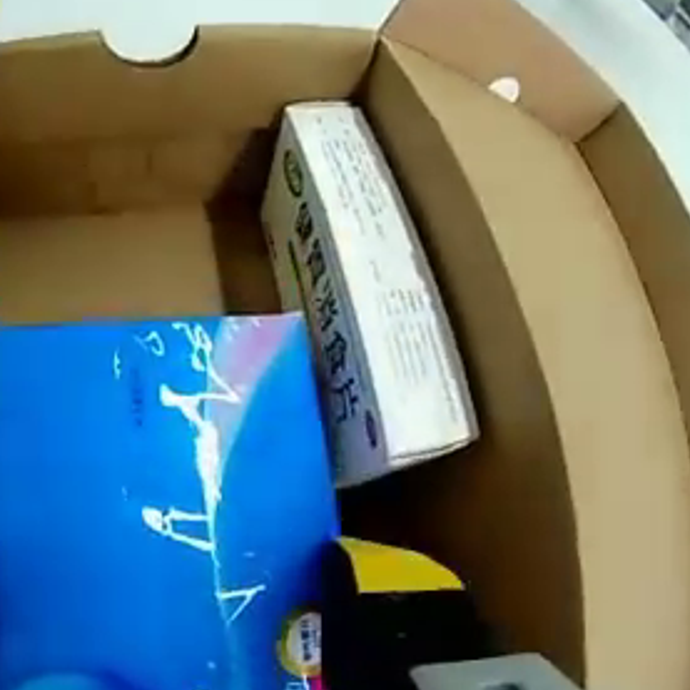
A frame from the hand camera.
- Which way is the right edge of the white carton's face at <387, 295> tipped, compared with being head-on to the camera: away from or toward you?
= Away.
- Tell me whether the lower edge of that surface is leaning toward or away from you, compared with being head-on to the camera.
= Toward.
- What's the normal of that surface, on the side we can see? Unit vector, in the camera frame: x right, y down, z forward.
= (0.29, -0.38, -0.88)
